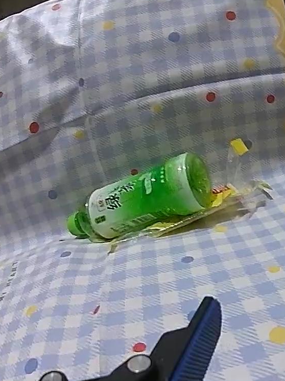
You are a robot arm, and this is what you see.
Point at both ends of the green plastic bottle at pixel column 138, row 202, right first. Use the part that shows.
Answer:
column 210, row 176 and column 68, row 230
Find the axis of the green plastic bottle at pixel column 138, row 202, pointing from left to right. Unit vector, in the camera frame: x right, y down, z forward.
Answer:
(0.82, -0.30, -0.50)
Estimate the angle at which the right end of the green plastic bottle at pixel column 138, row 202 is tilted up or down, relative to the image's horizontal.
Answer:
Up by 21°
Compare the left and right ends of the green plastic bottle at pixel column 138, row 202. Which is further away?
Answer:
Left
